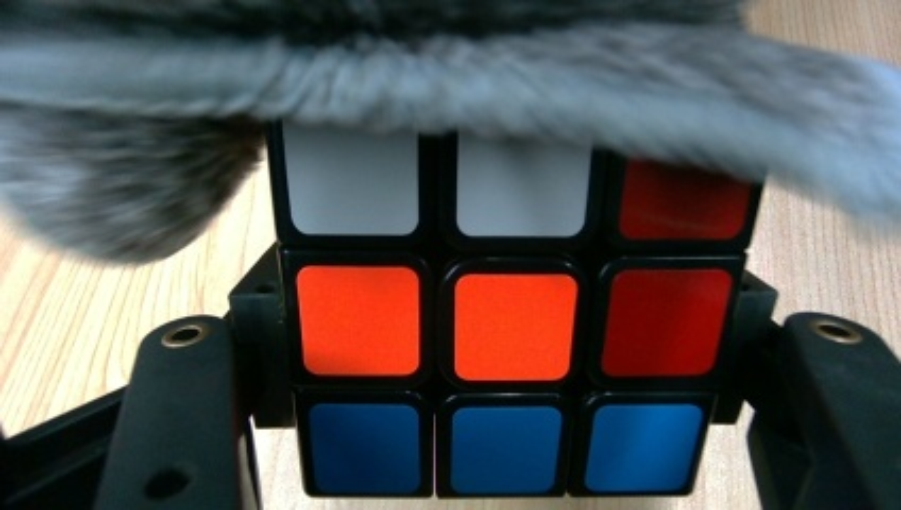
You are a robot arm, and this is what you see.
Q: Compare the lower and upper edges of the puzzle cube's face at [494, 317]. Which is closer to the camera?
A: Upper.
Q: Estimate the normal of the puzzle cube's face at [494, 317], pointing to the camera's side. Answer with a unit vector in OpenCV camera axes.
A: [0.00, 0.29, -0.96]
